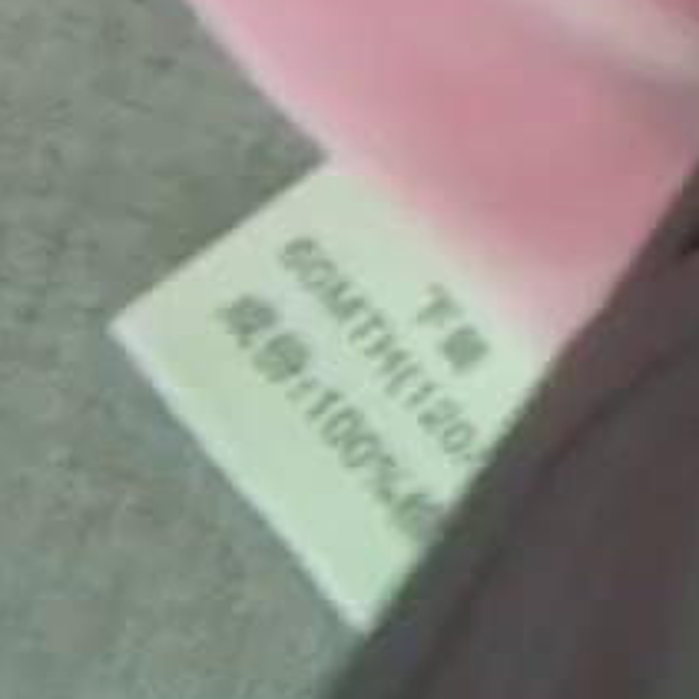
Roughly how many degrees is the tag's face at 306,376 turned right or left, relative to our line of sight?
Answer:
31 degrees left
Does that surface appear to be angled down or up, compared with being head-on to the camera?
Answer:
Down
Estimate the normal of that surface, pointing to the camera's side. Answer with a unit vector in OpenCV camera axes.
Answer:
x=-0.48, y=0.22, z=-0.85
